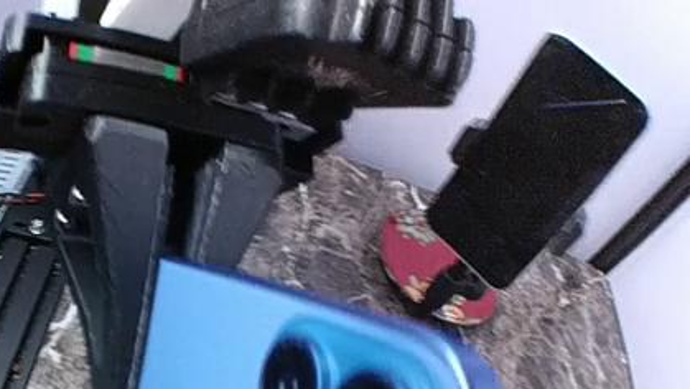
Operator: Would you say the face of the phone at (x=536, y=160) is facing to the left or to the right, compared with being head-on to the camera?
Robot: left
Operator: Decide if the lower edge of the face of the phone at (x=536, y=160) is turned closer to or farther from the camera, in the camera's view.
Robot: farther
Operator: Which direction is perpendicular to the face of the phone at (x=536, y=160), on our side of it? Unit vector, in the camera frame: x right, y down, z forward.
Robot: [-0.47, 0.32, -0.82]
